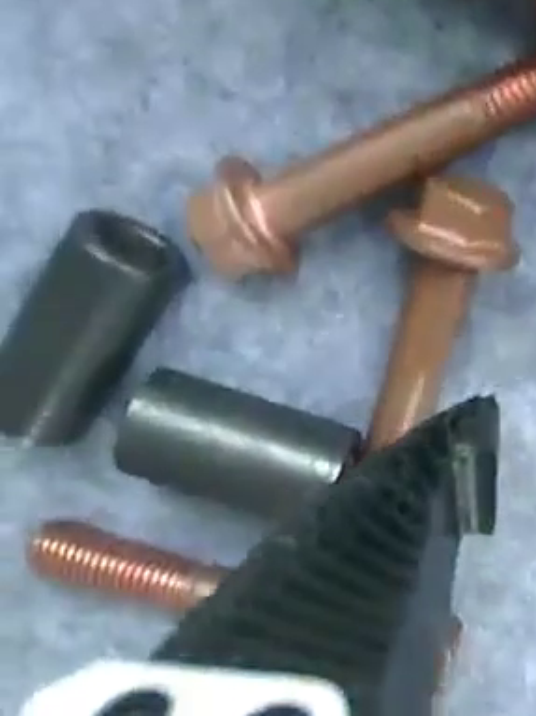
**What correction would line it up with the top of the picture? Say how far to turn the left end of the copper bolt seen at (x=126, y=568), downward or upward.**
Turn it 17° down

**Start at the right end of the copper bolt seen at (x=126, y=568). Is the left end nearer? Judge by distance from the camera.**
Nope

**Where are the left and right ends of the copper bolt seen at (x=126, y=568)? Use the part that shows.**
(x=32, y=538) and (x=216, y=595)

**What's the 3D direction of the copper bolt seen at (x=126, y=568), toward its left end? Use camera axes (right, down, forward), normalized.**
(-0.89, -0.30, 0.34)

